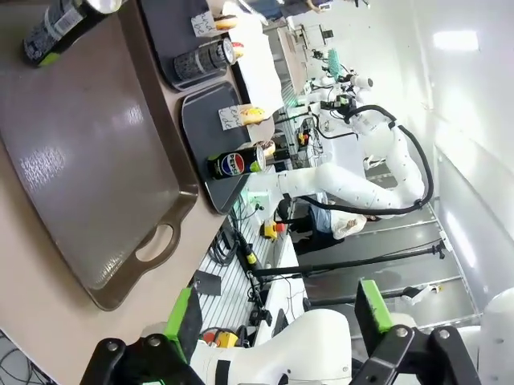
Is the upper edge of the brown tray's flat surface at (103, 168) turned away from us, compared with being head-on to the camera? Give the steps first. Normal (right, down, forward): [0.93, -0.15, -0.33]
Result: yes
